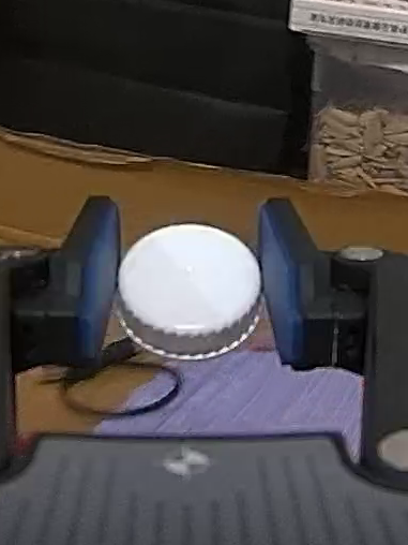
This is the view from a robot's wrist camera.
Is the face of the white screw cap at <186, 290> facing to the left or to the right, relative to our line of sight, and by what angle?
Right by 2 deg

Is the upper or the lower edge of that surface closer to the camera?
Lower

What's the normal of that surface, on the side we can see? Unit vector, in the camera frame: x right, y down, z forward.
(0.05, -0.51, -0.86)

